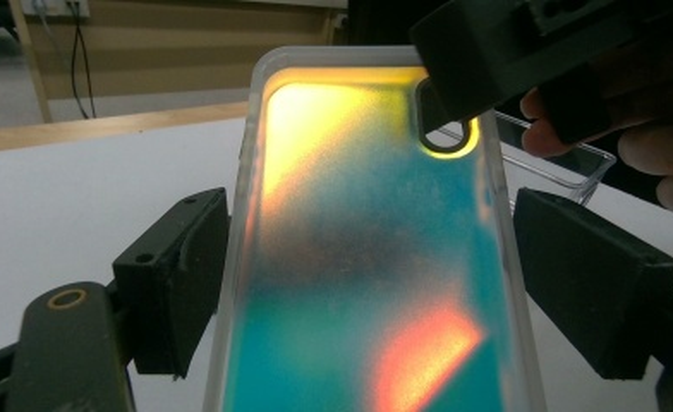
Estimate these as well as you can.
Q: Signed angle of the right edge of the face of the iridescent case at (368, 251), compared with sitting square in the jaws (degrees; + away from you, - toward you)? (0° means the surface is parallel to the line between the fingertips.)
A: -2
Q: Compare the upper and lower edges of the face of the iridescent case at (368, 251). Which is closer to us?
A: The lower edge.
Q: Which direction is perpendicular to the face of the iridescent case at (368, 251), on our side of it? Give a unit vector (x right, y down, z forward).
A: (-0.02, -0.34, -0.94)
